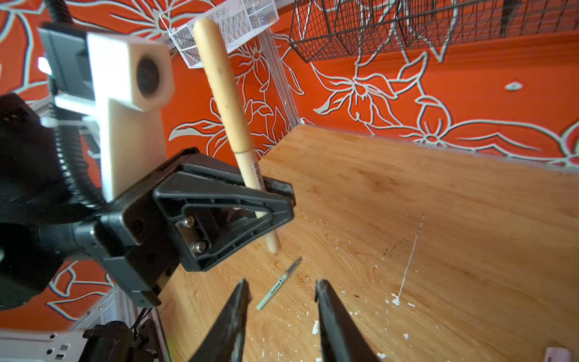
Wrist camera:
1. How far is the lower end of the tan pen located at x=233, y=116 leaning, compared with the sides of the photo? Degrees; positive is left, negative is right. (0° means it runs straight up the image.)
-17
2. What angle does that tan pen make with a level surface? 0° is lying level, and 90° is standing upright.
76 degrees
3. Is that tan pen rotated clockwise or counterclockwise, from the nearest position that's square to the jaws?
counterclockwise
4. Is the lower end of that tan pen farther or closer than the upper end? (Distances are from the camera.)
farther
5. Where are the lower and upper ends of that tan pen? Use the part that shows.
x=256, y=193 and x=203, y=19
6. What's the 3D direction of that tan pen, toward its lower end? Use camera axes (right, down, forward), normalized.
(0.18, 0.83, 0.52)
